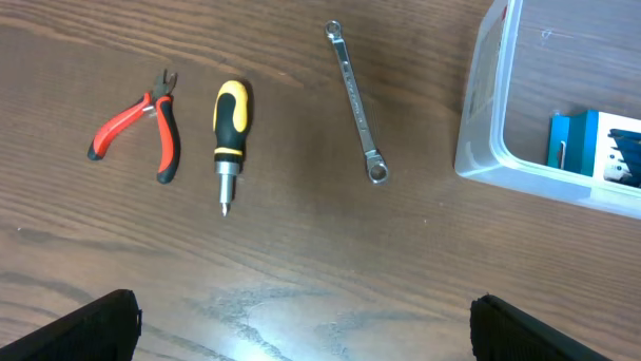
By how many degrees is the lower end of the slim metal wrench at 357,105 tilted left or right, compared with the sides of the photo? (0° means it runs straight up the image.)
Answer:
right by 16°
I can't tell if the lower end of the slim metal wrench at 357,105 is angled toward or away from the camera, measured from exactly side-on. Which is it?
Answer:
toward
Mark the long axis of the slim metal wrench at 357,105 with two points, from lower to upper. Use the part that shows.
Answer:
380,184 and 332,20
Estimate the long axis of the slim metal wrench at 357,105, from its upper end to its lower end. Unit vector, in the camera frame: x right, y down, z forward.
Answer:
(0.26, 0.96, -0.15)
